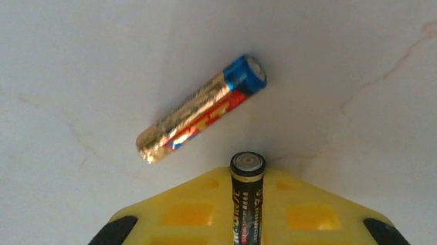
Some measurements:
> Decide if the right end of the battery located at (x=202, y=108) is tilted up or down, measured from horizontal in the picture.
up
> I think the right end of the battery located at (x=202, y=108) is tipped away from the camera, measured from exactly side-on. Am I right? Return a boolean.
false
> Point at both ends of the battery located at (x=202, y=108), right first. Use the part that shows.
(x=260, y=65) and (x=140, y=154)
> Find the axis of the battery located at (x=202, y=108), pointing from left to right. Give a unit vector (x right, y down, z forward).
[0.71, -0.50, -0.49]
